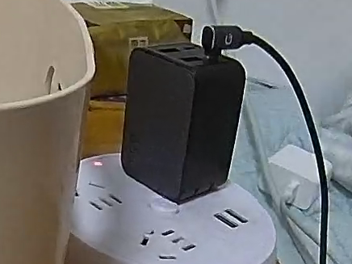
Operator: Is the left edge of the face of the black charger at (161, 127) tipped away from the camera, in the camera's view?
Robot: yes
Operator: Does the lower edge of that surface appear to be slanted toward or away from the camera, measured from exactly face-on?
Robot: away from the camera
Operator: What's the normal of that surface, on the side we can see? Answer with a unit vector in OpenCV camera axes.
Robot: x=-0.63, y=0.18, z=-0.75
